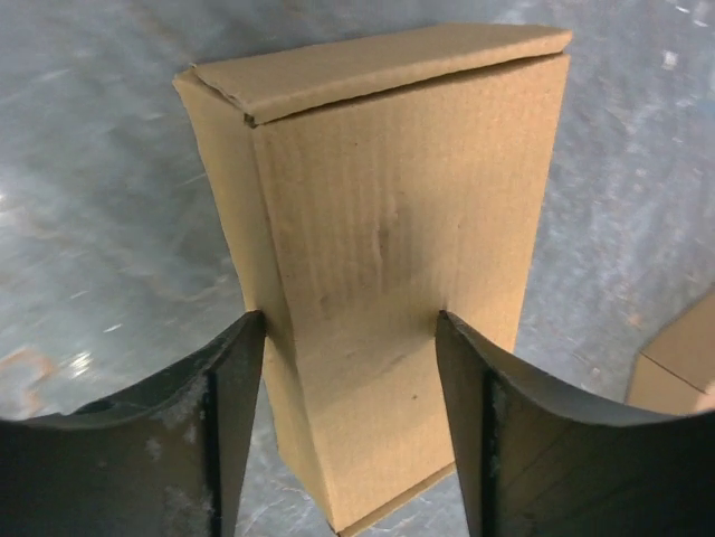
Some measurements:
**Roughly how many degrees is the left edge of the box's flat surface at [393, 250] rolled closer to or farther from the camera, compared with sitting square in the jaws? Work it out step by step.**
Normal (right, down, forward): (0.51, 0.43, -0.74)
Line between the fingertips: (1.00, -0.01, 0.01)
Result: 30 degrees closer.

